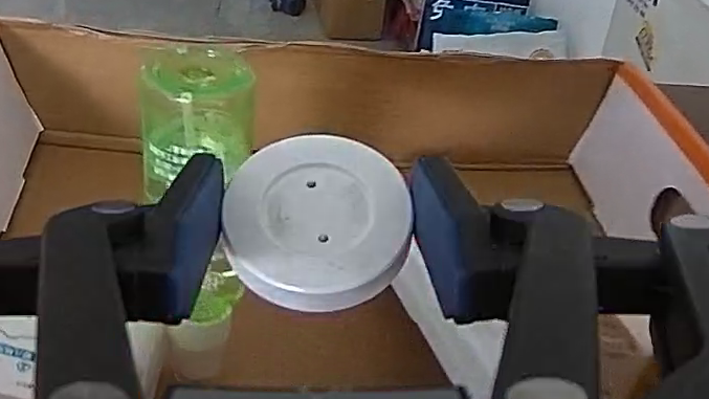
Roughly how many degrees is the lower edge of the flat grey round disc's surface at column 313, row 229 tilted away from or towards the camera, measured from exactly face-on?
towards by 19 degrees
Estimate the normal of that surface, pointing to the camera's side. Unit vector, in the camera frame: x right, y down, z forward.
x=0.01, y=-0.36, z=-0.93
